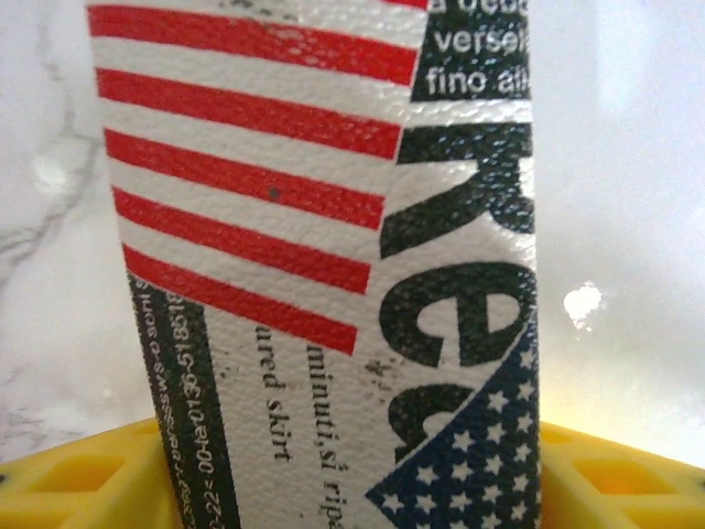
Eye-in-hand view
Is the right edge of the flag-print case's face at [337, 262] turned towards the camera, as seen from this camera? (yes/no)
Yes
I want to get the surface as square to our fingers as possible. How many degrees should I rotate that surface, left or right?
Turn it right by 6°
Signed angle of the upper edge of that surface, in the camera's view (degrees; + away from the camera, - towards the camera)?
-11
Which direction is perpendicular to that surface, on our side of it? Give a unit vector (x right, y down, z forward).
(-0.11, 0.19, -0.98)
